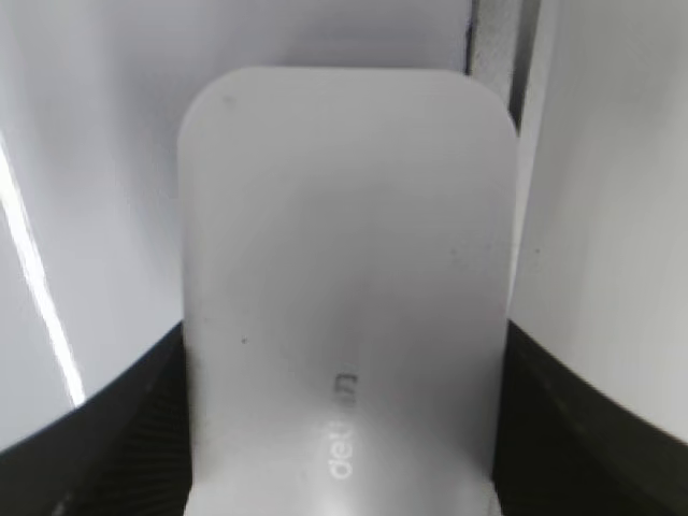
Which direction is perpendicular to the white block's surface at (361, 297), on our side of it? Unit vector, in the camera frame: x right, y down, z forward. x=0.01, y=0.19, z=-0.98
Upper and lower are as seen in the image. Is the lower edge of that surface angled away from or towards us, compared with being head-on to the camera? away from us
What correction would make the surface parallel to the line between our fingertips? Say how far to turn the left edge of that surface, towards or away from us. turn it 1° towards us
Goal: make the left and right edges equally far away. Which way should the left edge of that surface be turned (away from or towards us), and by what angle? turn it 2° away from us
